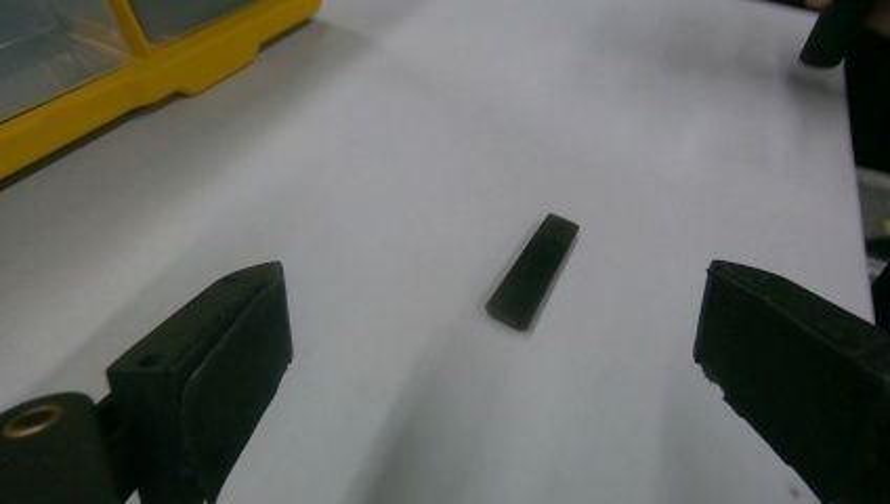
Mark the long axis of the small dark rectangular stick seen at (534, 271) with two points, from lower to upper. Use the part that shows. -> (503, 323) and (565, 218)
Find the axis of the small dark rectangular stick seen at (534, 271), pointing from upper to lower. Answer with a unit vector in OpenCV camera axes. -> (-0.51, 0.65, -0.56)
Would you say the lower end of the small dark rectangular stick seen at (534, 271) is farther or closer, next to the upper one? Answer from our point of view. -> closer
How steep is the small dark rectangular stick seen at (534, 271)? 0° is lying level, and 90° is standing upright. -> 1°
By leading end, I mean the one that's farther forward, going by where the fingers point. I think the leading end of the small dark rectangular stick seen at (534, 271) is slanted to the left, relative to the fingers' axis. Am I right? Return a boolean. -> false
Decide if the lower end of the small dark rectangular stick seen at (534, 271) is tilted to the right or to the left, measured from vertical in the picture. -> to the left
